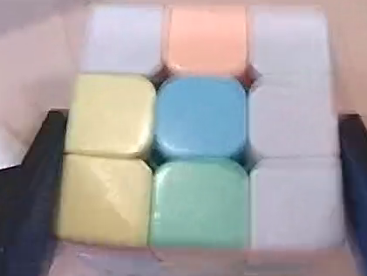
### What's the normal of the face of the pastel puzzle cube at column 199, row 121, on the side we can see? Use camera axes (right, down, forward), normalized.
x=-0.04, y=-0.31, z=-0.95

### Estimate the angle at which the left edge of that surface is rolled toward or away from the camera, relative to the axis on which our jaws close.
away by 2 degrees

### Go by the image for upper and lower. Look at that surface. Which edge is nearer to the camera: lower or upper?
lower

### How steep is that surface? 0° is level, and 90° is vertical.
1 degree

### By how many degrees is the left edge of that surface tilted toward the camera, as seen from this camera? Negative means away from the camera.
-1

